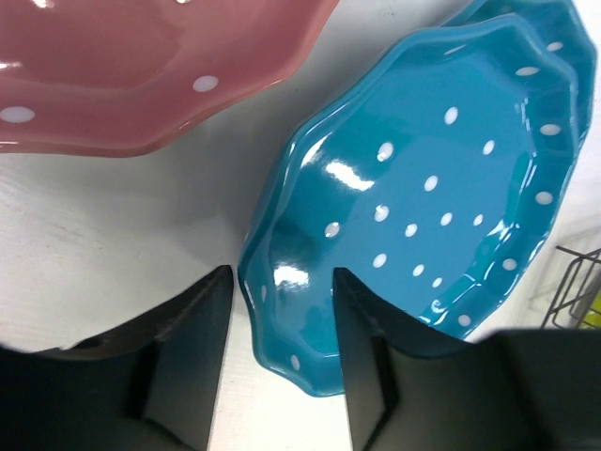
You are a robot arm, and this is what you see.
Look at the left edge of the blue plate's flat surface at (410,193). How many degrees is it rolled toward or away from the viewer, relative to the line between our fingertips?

Toward the viewer by 26 degrees

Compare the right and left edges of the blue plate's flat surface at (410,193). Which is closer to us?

The left edge

